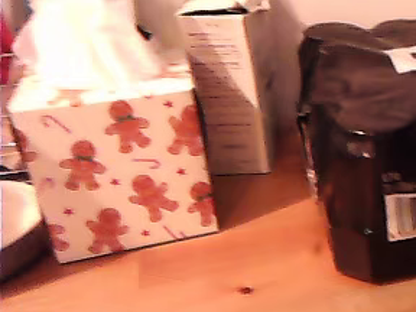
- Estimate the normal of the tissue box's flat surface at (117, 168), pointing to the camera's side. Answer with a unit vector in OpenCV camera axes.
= [0.06, 0.43, -0.90]
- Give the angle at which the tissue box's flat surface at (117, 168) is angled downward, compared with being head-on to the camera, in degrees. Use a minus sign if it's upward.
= 27
